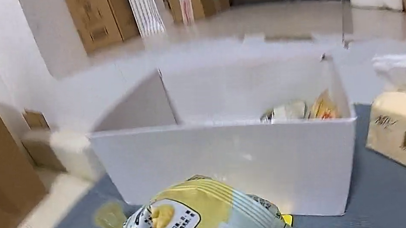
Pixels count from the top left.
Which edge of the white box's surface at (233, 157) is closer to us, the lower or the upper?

The upper edge

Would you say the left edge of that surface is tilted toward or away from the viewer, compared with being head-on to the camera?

Away from the viewer

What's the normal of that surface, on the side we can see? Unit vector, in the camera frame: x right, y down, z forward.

x=-0.28, y=0.52, z=-0.81

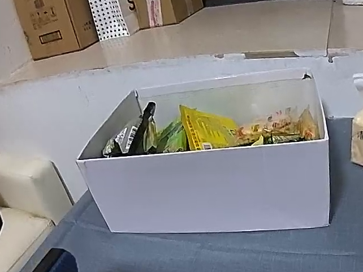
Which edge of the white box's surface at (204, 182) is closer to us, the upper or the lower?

The upper edge

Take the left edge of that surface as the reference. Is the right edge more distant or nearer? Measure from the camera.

Nearer

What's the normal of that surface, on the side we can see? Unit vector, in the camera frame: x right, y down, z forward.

x=-0.22, y=0.53, z=-0.82

